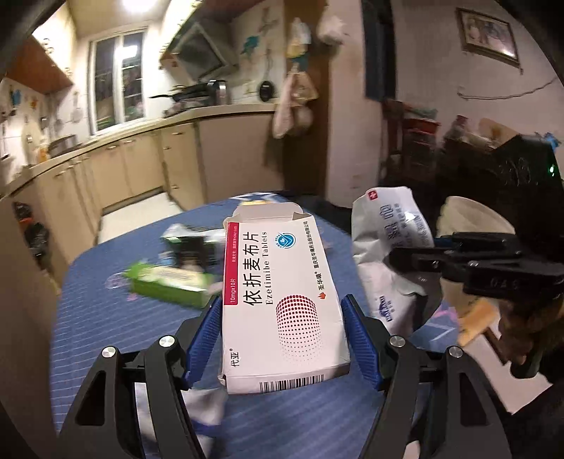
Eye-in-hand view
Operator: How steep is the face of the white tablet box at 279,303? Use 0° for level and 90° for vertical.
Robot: 16 deg
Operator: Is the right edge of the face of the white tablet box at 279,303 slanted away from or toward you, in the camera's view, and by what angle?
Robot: Away from me by 3 deg
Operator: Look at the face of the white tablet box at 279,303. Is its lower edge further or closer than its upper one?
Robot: Closer
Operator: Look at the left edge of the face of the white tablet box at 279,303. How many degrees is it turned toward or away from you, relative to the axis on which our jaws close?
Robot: Toward me by 3 deg
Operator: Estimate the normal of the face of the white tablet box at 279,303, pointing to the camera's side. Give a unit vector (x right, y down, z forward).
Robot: (0.06, -0.69, -0.72)
